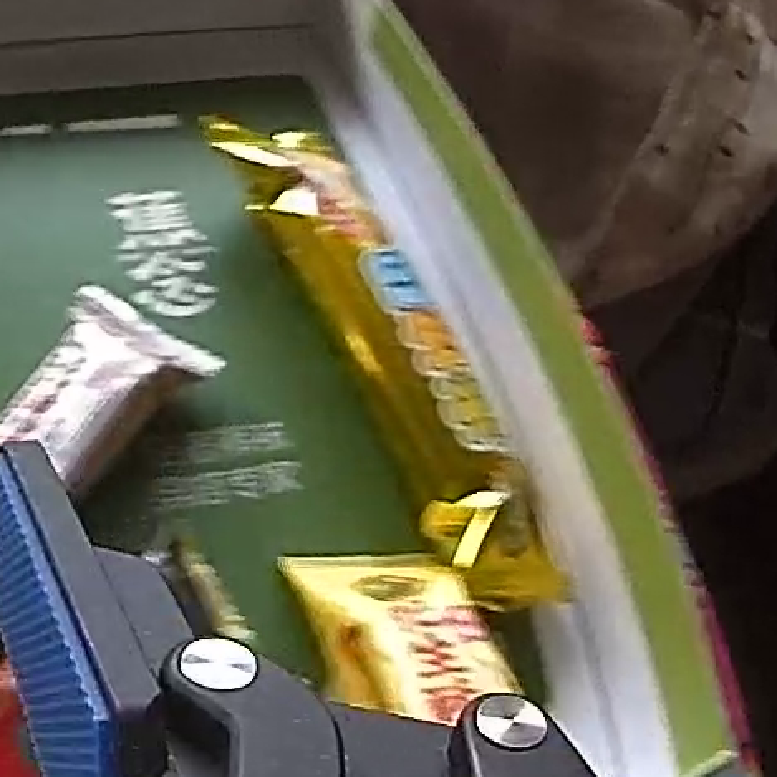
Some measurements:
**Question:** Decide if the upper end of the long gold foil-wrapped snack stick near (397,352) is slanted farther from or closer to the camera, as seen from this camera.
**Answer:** farther from the camera

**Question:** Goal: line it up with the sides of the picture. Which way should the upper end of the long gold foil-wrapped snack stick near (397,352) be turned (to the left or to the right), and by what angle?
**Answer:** turn it 29 degrees to the right

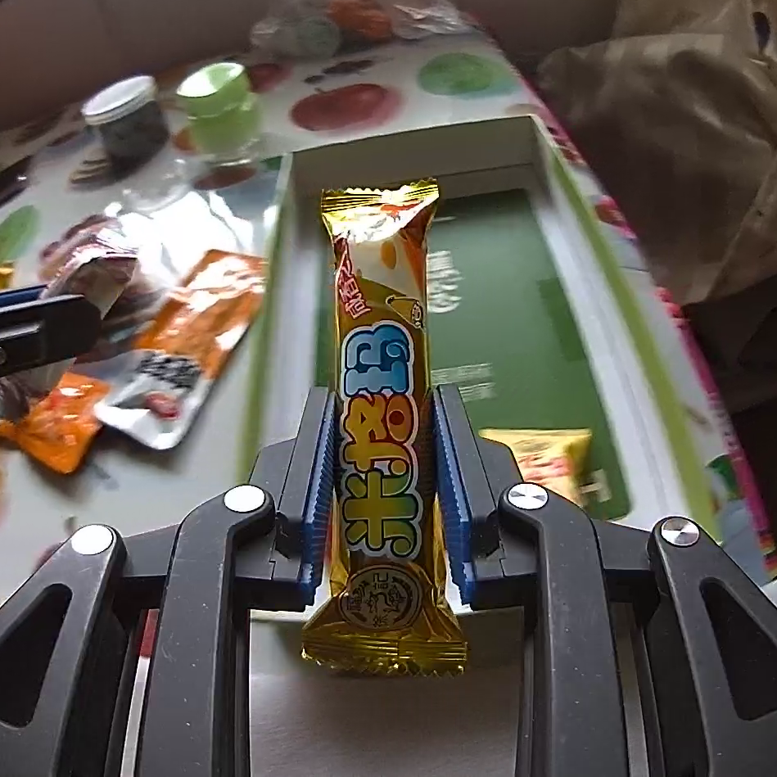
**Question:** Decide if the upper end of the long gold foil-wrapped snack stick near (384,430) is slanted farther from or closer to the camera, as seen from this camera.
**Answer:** farther from the camera

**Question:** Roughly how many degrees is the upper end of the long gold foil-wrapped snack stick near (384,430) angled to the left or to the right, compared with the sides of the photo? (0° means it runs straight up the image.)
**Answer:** 2 degrees to the left

